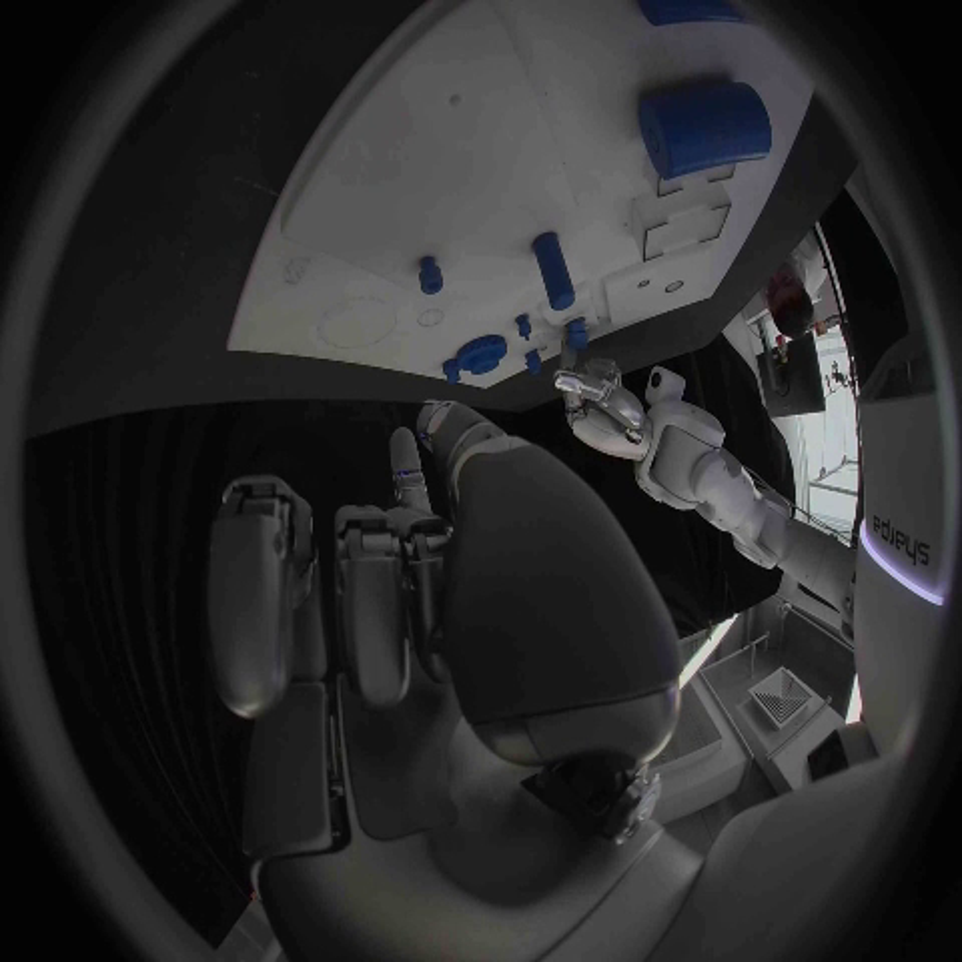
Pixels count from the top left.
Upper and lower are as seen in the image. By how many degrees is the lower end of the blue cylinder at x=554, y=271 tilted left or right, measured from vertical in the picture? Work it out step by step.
Ends: lower x=565, y=308; upper x=542, y=234
Result: 18° right
